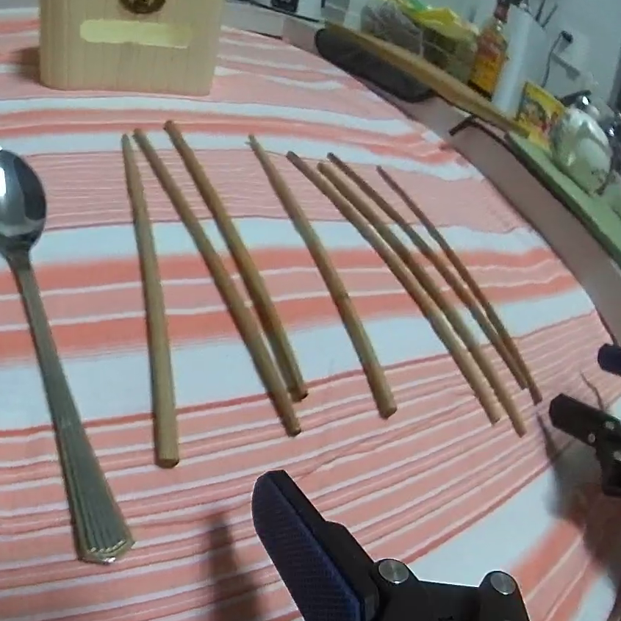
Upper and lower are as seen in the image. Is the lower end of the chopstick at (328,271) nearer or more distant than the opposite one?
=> Nearer.
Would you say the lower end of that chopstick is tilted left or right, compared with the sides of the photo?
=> Right.
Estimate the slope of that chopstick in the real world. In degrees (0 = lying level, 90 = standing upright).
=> 0°.
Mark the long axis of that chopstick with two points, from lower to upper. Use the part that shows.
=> (390,416) and (247,136)
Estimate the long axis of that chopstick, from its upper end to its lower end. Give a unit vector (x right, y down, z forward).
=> (0.32, 0.73, -0.61)
